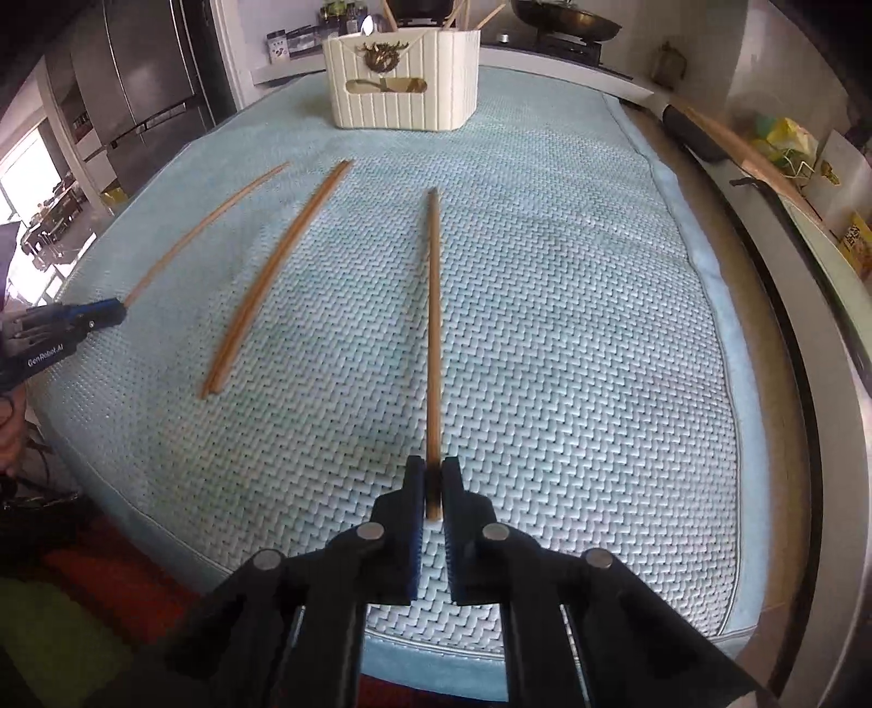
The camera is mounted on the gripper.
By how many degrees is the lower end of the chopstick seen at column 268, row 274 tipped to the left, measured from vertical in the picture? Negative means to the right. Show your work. Ends: lower column 207, row 400; upper column 349, row 159
Result: 31
